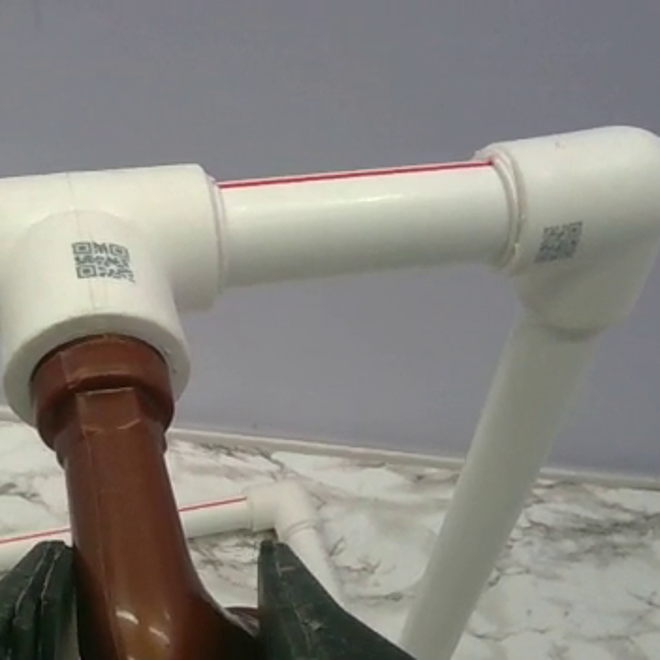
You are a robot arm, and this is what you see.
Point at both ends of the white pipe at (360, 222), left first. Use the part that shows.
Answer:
(219, 236) and (510, 209)
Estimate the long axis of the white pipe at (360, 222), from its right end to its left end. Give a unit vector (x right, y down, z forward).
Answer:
x=-0.93, y=0.10, z=-0.36
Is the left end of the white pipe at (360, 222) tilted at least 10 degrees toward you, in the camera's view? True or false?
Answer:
true
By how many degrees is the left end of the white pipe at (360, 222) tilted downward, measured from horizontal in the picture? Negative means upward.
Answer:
5
